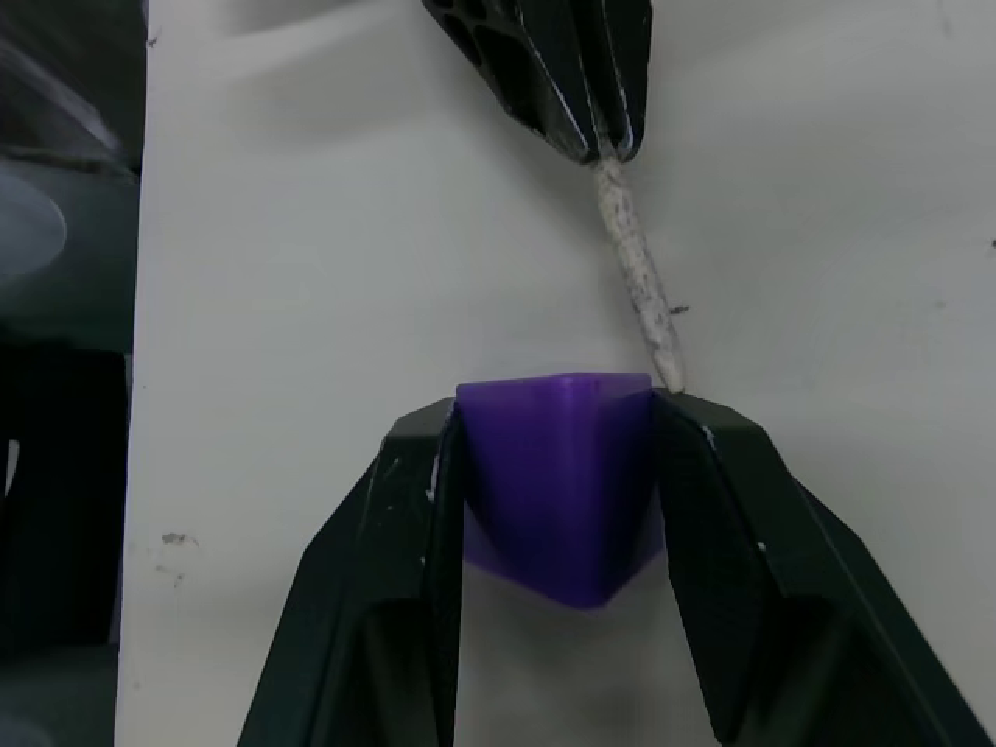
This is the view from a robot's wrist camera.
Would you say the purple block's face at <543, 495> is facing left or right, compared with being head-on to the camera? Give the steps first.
Normal (right, down, forward): x=-0.54, y=0.06, z=-0.84
Result: left
